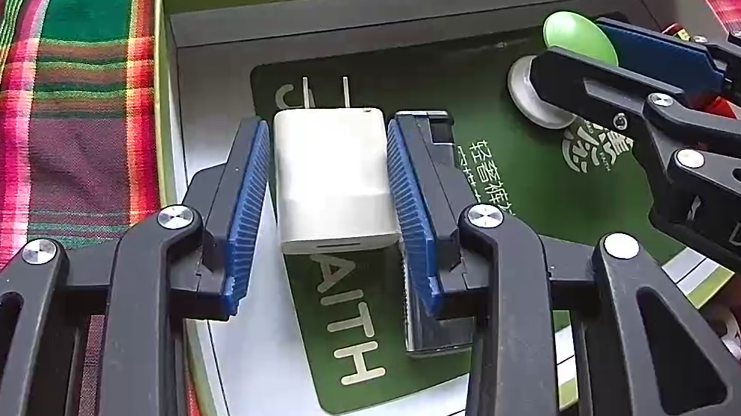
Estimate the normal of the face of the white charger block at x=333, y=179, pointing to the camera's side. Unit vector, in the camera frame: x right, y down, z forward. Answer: (0.21, -0.27, -0.94)
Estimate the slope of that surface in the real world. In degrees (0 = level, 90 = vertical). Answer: 0°
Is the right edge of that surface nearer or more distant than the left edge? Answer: more distant
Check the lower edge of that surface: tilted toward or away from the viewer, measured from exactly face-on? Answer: toward the viewer
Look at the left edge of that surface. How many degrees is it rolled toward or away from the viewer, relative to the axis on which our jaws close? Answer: 6° toward the viewer
